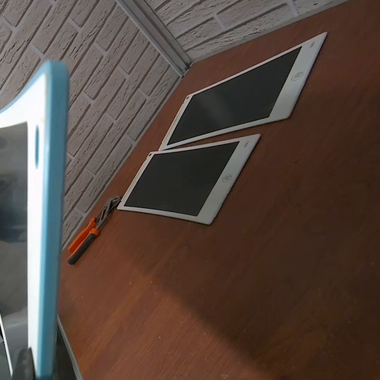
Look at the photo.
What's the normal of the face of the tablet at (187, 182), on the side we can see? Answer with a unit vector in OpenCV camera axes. x=-0.55, y=-0.58, z=-0.60
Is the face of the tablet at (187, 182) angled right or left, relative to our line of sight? left
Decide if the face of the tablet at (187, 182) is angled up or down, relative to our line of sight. up
